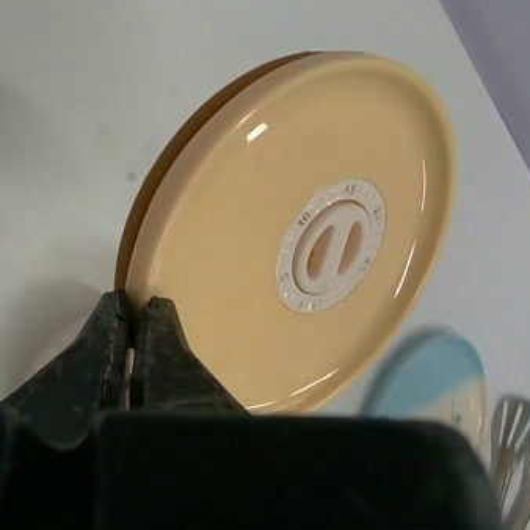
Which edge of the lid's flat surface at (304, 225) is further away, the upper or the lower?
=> lower
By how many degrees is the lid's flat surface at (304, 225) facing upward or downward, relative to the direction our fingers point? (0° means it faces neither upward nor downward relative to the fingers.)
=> 23° up
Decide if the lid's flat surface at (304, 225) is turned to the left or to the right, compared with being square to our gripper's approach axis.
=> right
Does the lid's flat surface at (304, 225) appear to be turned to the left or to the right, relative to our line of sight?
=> right
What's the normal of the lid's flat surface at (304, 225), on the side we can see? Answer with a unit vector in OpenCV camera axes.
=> (0.64, 0.42, -0.64)
